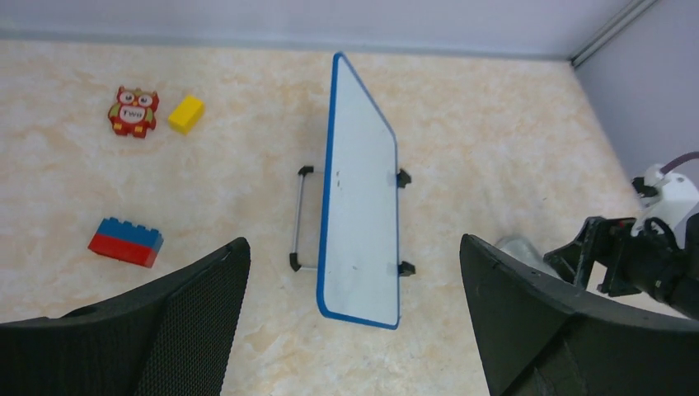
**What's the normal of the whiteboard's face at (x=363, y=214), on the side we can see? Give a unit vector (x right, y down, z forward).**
(0.91, -0.14, -0.40)

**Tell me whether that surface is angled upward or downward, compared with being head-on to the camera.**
Up.

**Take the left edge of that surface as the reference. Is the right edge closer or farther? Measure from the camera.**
Farther.

